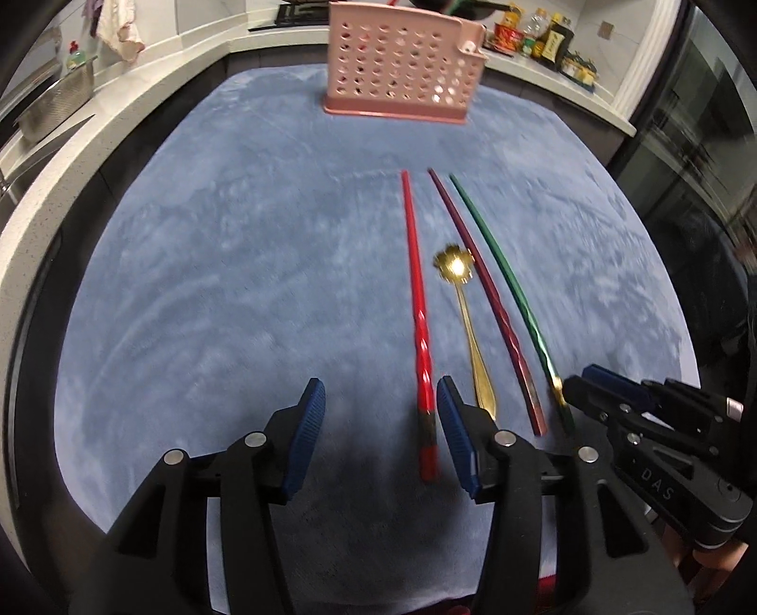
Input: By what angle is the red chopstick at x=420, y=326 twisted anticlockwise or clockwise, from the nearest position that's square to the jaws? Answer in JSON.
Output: {"direction": "anticlockwise", "degrees": 1}
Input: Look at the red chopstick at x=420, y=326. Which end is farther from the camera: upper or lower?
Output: Upper
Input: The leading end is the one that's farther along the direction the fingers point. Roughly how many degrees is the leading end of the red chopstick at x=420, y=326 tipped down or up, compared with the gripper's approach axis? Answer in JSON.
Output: {"direction": "up", "degrees": 48}
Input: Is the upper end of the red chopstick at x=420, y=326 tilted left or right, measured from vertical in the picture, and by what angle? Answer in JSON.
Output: {"direction": "left", "degrees": 4}
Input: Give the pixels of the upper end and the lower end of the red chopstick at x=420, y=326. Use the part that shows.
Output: x=404, y=170 and x=428, y=482
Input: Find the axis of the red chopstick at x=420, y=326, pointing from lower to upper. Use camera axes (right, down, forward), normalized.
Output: x=-0.01, y=-0.89, z=0.45
